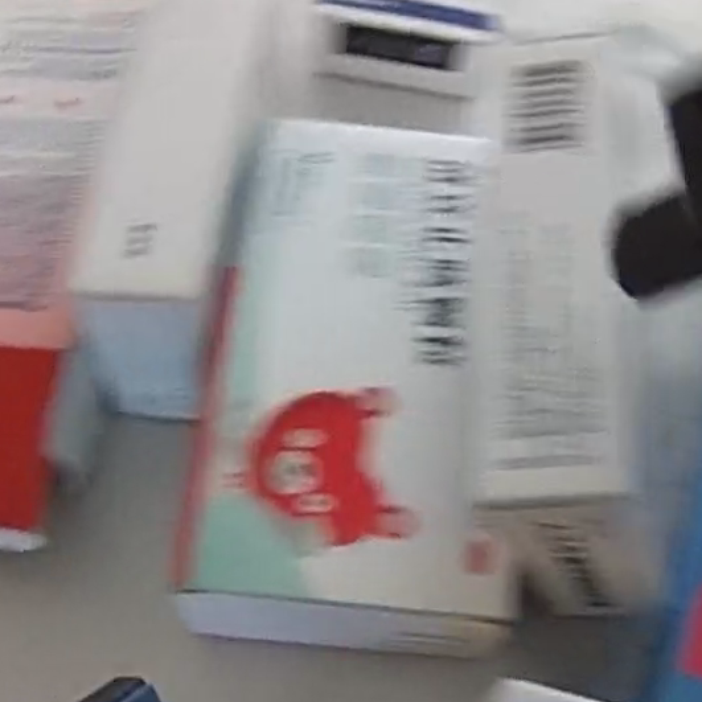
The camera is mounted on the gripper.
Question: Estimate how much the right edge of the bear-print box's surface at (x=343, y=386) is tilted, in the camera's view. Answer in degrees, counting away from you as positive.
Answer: -6

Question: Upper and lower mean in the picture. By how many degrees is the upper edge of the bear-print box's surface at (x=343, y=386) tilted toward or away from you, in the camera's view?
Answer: 24° away

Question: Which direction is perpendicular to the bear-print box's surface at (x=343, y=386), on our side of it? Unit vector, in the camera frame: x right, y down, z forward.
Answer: [-0.09, -0.44, -0.89]

